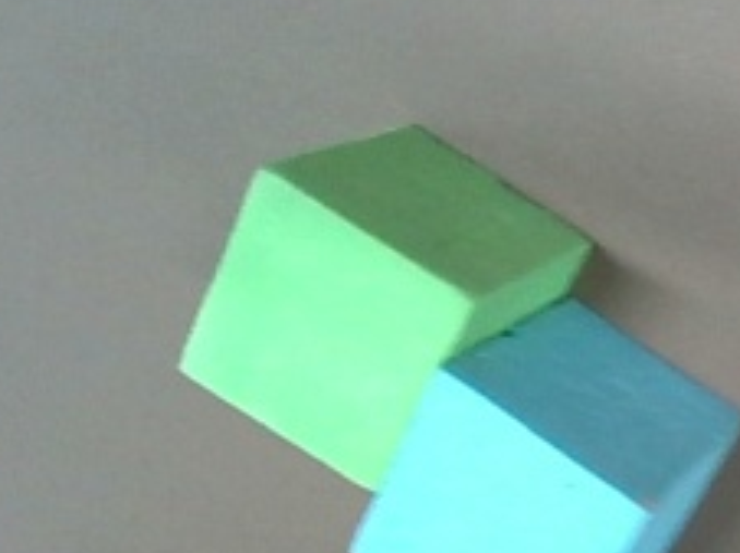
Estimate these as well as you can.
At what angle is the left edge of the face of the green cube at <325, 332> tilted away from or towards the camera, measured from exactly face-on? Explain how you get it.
Normal (right, down, forward): (-0.57, 0.25, -0.79)
Result: away from the camera by 38 degrees
